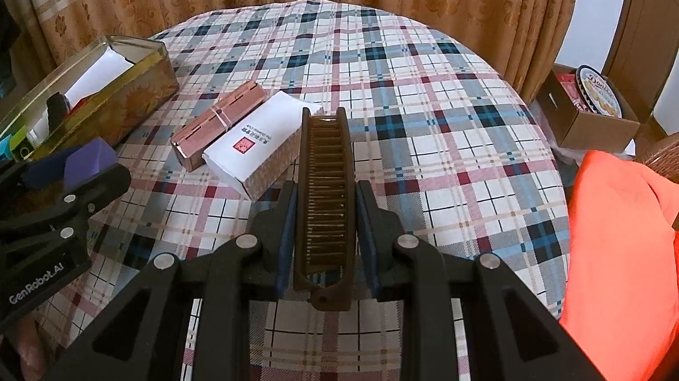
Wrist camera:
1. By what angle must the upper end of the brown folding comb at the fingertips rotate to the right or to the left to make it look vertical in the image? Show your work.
Ends: upper column 327, row 107; lower column 321, row 310
Result: turn it left by 2°
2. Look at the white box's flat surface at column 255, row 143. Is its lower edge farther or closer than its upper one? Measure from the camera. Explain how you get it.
Normal (right, down, forward): x=0.00, y=-0.50, z=-0.86
Result: closer
